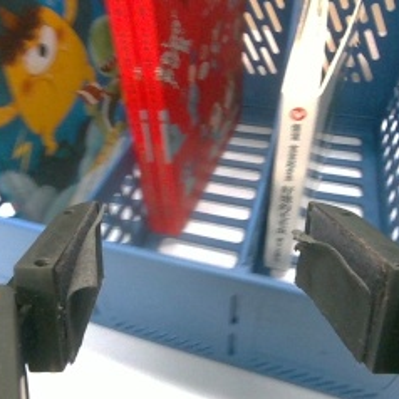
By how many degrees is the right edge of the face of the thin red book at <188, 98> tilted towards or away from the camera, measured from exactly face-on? away from the camera by 70 degrees
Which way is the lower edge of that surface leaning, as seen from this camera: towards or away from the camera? away from the camera
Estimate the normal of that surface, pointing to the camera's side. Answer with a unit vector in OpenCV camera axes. (0.94, 0.20, -0.28)
